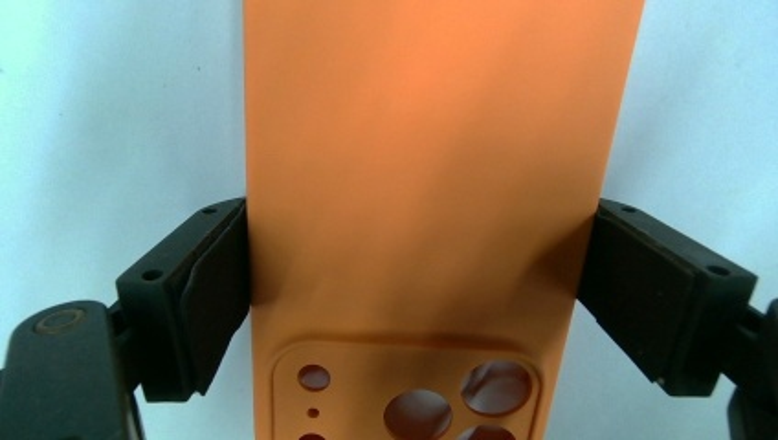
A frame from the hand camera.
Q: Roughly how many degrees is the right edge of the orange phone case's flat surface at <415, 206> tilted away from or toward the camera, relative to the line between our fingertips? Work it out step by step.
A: Normal (right, down, forward): x=0.02, y=0.26, z=-0.97
Line between the fingertips: x=1.00, y=0.00, z=0.00
Result: Away by 1°.
